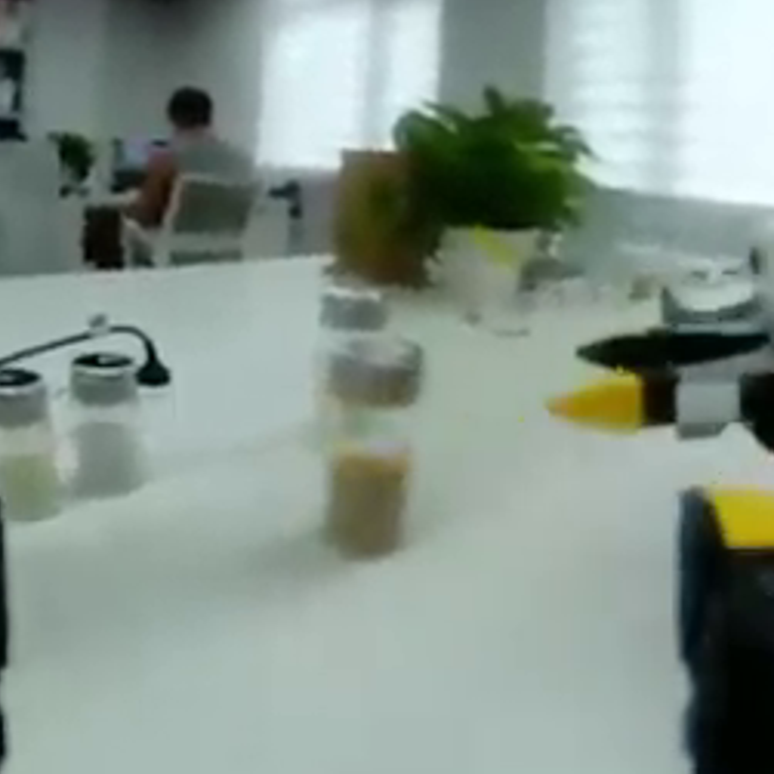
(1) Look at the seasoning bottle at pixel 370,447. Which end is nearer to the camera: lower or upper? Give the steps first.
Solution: Ends: upper 379,336; lower 360,557
Axis, lower to upper (right, down, forward): (0.08, -0.94, -0.33)
Result: the upper end
